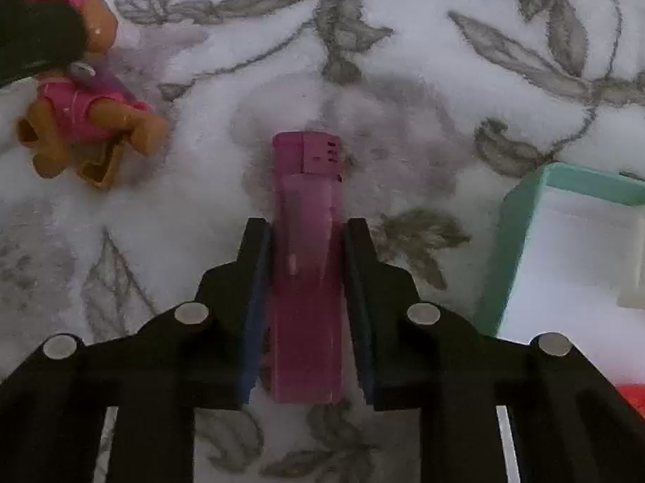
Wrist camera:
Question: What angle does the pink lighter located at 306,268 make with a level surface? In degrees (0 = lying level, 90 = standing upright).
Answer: 7°.

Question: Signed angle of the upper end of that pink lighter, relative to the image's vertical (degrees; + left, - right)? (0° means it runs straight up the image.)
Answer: -2

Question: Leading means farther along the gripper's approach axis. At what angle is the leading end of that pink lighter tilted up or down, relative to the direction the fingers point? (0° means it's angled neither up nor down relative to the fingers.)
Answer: 57° up.

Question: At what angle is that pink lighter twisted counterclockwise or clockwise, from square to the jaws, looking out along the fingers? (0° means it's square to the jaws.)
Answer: 2° clockwise.

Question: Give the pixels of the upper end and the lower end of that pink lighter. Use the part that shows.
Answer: 310,132 and 301,403

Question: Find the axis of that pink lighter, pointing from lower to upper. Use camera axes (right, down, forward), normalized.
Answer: (0.02, -1.00, 0.03)

